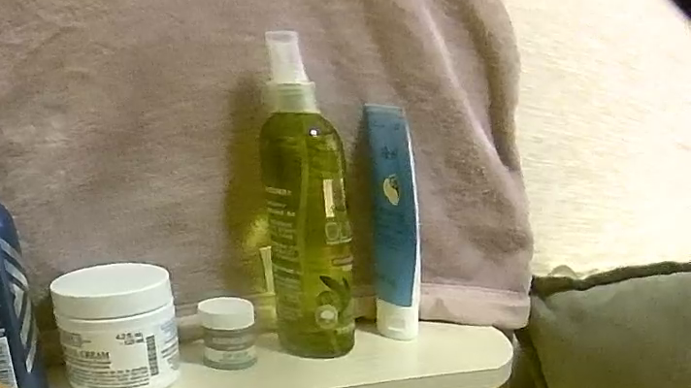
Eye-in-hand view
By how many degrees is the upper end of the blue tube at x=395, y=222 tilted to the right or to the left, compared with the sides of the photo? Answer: 4° left.
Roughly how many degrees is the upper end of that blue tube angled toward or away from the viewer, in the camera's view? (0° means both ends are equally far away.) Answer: 4° toward.
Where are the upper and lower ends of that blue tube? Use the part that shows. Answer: x=383, y=104 and x=398, y=340
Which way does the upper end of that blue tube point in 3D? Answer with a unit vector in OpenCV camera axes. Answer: x=-0.02, y=-1.00, z=-0.04
